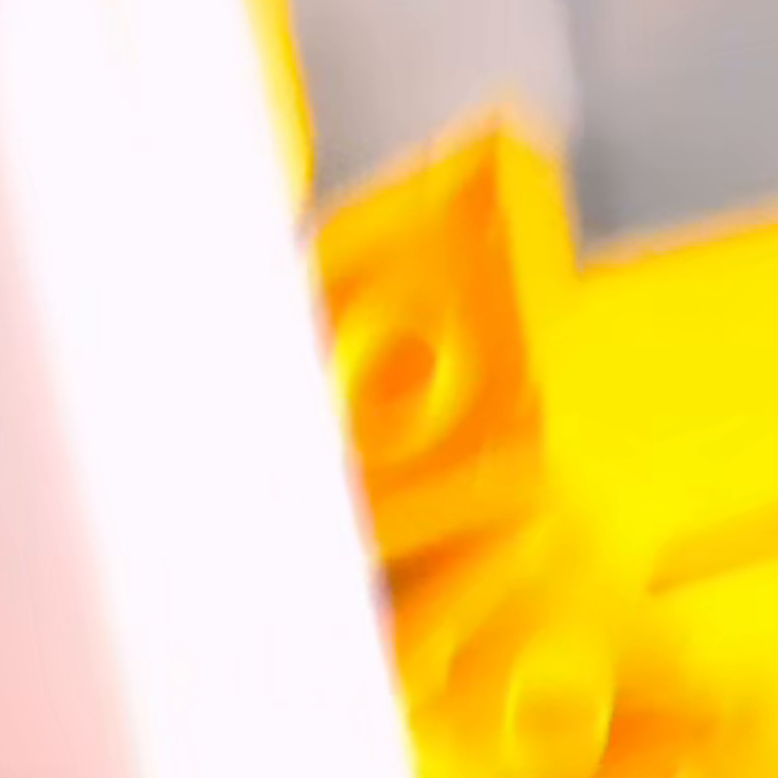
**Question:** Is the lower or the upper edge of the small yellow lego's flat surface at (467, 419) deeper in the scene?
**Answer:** upper

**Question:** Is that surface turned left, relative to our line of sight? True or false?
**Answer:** false

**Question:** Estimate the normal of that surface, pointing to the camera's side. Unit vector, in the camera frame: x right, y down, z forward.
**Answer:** (0.16, -0.36, -0.92)

